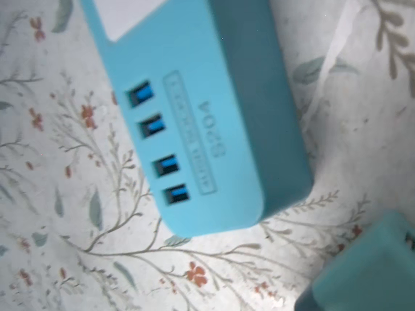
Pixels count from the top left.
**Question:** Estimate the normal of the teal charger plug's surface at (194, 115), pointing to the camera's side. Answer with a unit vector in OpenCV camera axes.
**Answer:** x=-0.75, y=0.13, z=-0.65

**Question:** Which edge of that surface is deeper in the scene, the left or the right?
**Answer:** Left.

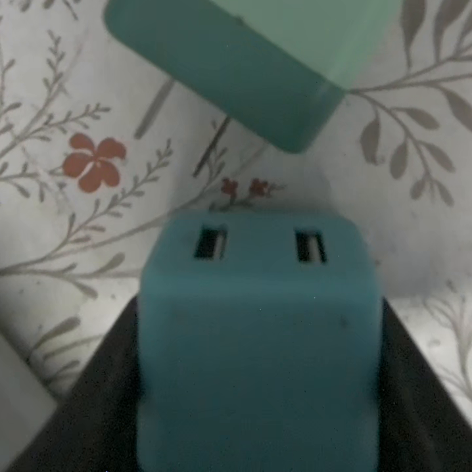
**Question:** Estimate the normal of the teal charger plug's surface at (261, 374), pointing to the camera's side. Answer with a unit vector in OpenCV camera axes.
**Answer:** x=-0.03, y=0.38, z=-0.93

